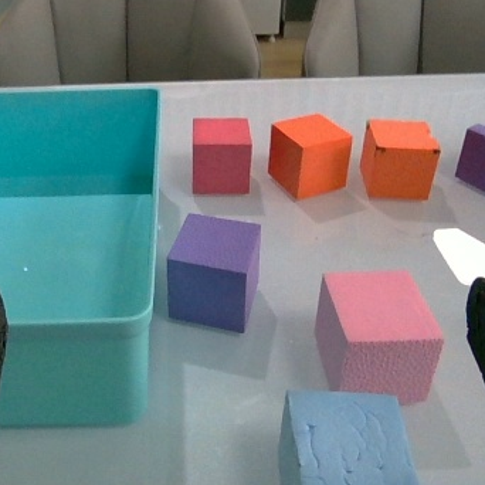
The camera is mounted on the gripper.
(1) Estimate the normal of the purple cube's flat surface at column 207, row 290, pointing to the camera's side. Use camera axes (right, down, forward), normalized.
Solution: [-0.18, 0.64, -0.75]
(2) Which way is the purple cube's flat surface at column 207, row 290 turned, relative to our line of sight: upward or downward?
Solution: Down
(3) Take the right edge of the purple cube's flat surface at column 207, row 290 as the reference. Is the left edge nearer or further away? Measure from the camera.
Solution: Further away
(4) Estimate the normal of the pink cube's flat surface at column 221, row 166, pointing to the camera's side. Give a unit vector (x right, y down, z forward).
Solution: [0.10, 0.66, -0.75]
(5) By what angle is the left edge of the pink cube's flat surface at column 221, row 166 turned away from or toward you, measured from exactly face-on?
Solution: 5 degrees toward
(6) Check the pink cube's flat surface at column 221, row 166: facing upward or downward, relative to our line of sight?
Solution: Down
